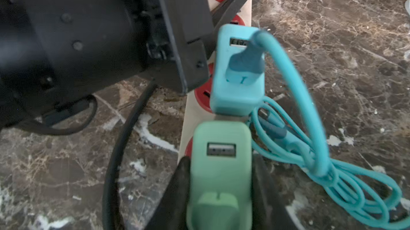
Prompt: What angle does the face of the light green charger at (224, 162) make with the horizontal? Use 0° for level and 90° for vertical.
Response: 8°

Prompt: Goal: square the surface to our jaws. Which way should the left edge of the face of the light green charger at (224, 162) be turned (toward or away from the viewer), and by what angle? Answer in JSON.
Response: {"turn": "away", "degrees": 1}

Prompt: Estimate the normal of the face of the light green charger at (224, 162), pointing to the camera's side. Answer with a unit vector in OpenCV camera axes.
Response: (-0.06, -0.01, -1.00)

